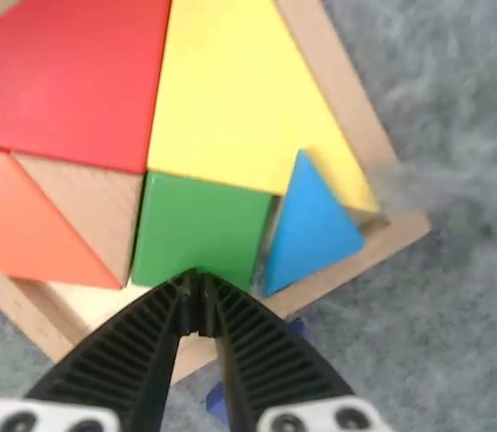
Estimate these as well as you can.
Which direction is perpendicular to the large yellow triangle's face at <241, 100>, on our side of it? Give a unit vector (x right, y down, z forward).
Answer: x=0.14, y=0.30, z=-0.94
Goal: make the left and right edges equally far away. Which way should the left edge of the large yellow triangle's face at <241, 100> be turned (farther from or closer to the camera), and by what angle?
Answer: Turn it farther from the camera by 7 deg
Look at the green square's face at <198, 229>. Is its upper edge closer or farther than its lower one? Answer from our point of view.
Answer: Closer
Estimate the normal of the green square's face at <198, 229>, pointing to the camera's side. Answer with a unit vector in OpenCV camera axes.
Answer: x=0.13, y=0.32, z=-0.94
